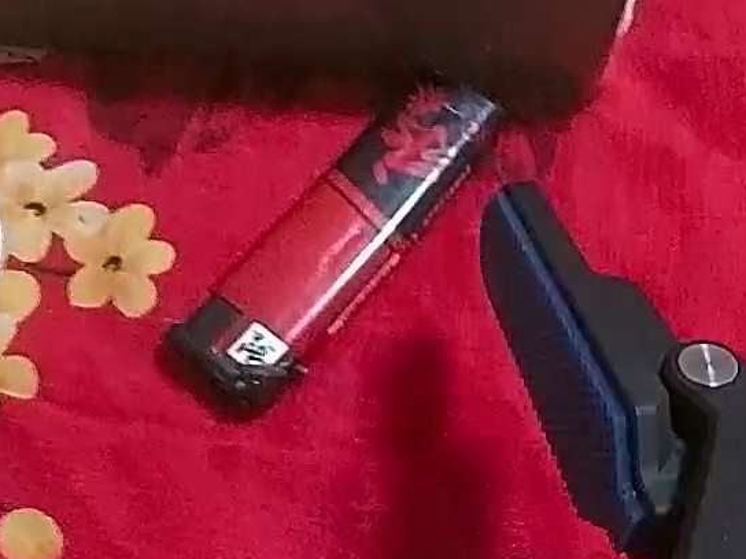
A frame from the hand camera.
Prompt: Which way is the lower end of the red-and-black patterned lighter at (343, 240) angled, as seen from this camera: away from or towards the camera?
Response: Towards the camera.

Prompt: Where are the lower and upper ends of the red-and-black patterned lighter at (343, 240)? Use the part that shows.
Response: (208, 386) and (472, 86)

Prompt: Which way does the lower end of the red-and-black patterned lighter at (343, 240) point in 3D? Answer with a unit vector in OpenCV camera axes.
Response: (-0.60, 0.73, -0.32)

